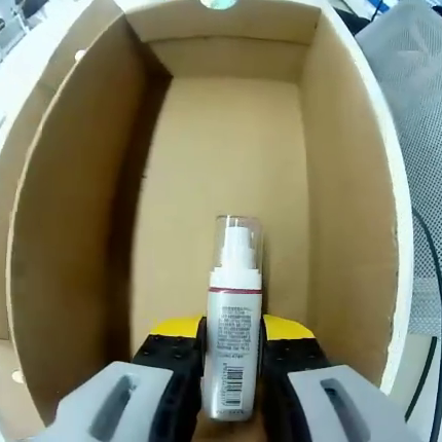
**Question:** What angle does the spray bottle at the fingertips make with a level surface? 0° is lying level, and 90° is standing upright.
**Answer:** 13 deg.

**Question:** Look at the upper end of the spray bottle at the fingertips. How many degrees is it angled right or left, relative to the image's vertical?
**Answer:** Right by 3 deg.

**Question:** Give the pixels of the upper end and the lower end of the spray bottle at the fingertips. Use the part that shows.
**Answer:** (x=239, y=216) and (x=229, y=421)

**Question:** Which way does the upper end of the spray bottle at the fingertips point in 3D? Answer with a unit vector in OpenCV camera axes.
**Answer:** (0.07, -0.91, 0.41)

